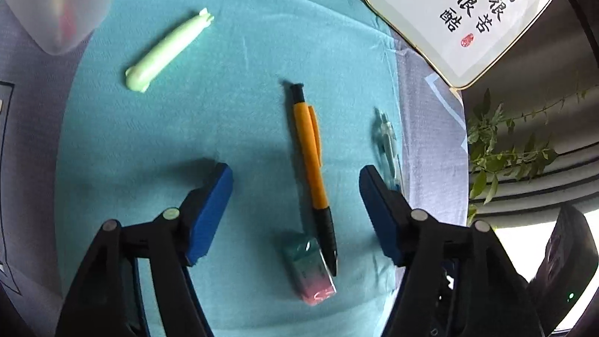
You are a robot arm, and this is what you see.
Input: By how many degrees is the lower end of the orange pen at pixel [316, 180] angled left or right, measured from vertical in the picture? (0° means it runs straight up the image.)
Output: 10 degrees right
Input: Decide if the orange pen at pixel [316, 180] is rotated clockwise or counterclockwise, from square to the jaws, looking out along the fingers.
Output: counterclockwise
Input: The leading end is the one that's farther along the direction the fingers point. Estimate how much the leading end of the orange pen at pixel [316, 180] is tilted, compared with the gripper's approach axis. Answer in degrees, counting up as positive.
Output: 63
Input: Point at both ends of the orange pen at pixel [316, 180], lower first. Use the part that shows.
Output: [333, 276] and [298, 83]
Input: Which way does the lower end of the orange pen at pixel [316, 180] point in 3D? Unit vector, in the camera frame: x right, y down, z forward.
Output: (0.17, 0.98, 0.05)
